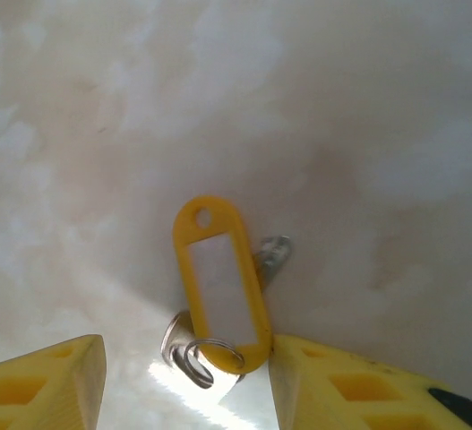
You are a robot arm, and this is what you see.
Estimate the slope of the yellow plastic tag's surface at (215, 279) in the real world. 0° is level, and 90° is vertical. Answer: 5°
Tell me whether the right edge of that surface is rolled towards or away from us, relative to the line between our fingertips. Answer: towards
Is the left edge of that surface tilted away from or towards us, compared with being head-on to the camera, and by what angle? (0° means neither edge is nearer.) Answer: 17° away
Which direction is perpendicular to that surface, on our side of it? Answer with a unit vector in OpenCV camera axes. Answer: x=-0.23, y=0.02, z=-0.97
